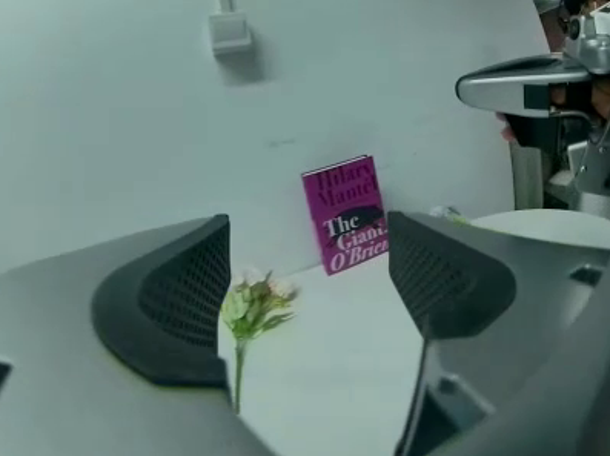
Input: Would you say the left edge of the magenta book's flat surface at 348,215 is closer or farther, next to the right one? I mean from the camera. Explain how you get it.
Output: Normal (right, down, forward): x=0.22, y=0.38, z=-0.90
Result: closer
